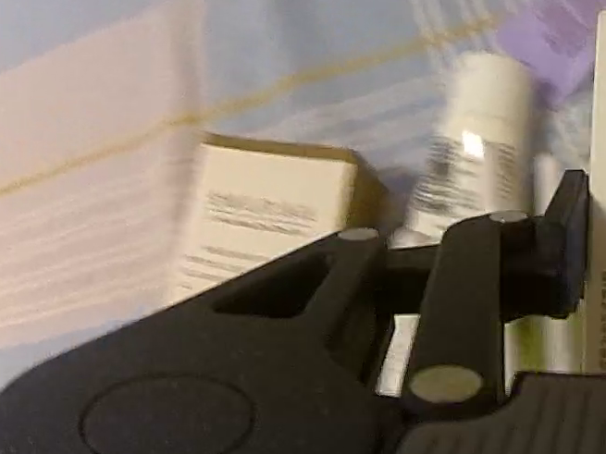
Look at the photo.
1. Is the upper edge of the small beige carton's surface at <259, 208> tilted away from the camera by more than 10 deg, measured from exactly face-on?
Yes
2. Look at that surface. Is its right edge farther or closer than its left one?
Closer
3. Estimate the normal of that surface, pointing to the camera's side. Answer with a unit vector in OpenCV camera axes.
(-0.40, -0.30, -0.87)
